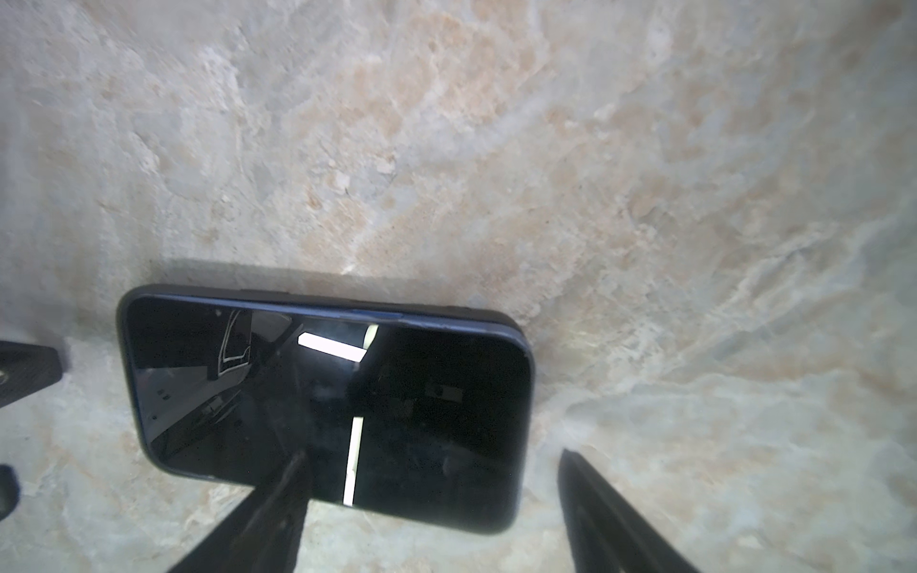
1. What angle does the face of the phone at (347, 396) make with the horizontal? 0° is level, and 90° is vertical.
3 deg
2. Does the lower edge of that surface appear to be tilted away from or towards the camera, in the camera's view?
away from the camera
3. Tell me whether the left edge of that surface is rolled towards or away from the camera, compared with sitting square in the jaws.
away from the camera
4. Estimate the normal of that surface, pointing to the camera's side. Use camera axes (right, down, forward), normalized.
x=-0.06, y=0.27, z=-0.96
